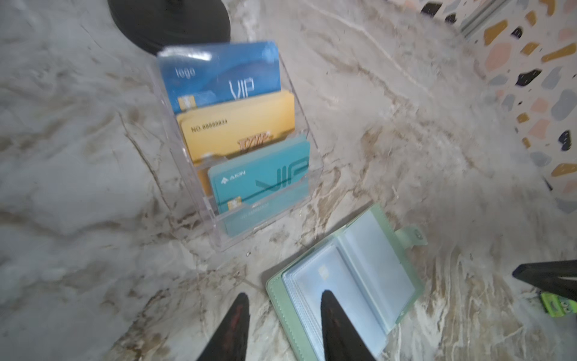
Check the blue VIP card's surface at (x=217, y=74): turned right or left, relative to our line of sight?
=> Right.
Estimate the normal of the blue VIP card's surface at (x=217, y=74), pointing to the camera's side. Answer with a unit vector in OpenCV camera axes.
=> x=0.59, y=0.31, z=-0.74
